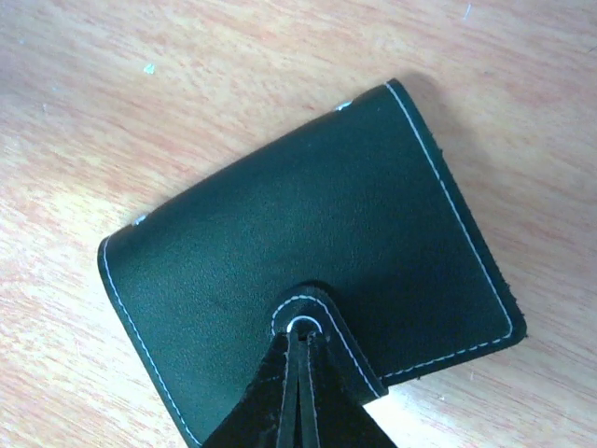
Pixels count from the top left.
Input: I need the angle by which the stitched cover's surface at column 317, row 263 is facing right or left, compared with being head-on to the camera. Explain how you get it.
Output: Normal (right, down, forward): x=-0.18, y=0.08, z=-0.98
Result: left by 8 deg
